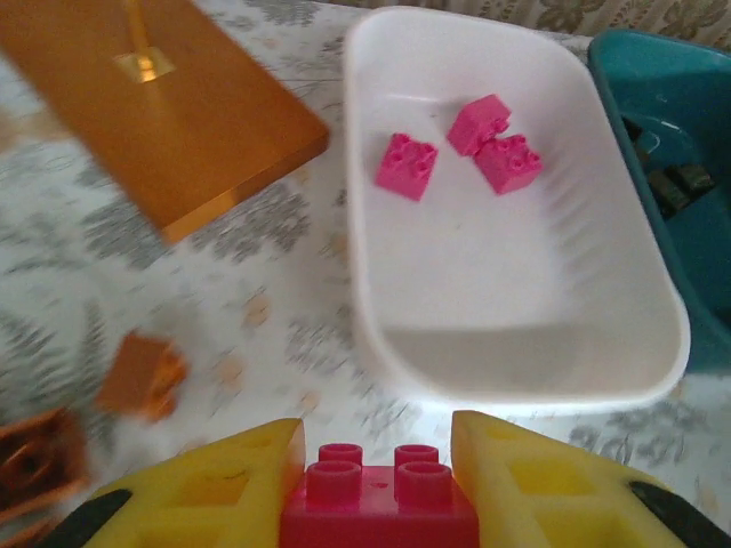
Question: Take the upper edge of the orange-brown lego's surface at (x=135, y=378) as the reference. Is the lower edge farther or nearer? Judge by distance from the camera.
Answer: nearer

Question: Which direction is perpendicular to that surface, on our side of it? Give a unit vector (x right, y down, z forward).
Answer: x=0.20, y=-0.43, z=-0.88

